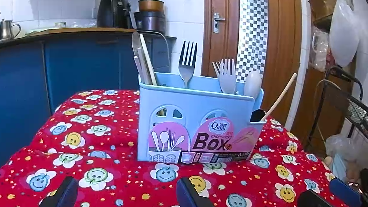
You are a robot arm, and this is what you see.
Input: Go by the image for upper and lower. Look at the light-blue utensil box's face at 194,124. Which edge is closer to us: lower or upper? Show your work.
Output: Normal (right, down, forward): [0.19, 0.40, -0.90]
Result: Upper.
